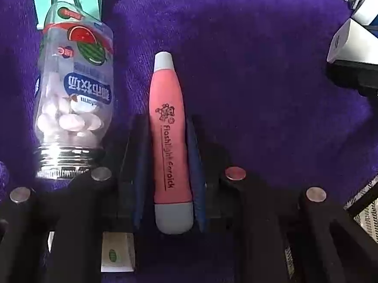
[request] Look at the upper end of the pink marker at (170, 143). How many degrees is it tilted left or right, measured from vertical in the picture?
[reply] 4 deg left
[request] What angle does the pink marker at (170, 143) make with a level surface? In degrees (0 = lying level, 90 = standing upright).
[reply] 1 deg
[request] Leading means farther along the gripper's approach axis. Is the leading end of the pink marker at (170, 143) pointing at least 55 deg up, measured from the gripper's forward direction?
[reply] no
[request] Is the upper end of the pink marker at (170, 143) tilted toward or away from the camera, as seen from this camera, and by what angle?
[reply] 13 deg away from the camera
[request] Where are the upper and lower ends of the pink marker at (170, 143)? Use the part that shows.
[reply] (164, 51) and (176, 234)
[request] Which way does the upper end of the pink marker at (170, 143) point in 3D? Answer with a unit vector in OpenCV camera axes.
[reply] (-0.09, -0.97, 0.21)
